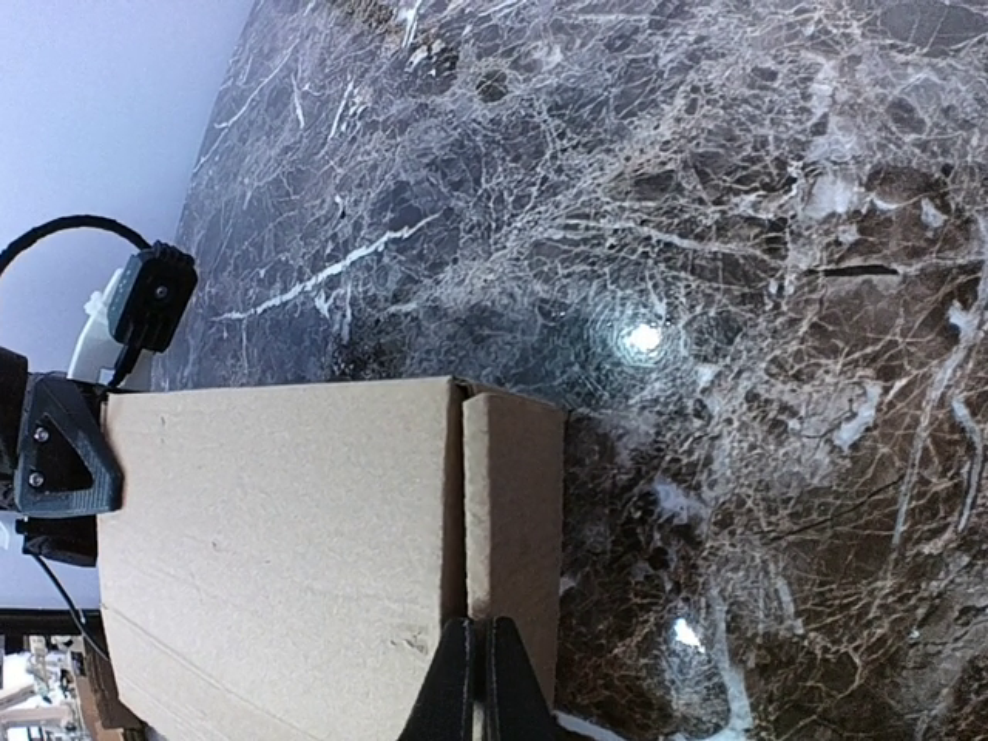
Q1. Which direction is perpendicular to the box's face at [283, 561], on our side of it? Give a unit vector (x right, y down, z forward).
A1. x=-0.47, y=-0.11, z=-0.88

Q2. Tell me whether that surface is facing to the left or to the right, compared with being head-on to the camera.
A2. left

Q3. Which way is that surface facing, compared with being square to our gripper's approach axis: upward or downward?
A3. up

